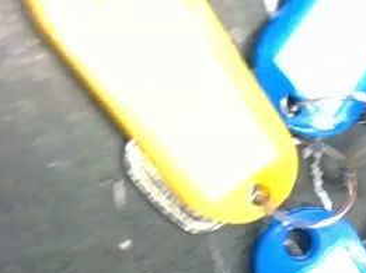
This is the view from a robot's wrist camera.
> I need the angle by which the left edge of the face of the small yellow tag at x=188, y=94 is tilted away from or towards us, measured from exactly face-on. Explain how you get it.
Normal (right, down, forward): (0.35, -0.02, -0.94)
Result: towards by 21 degrees
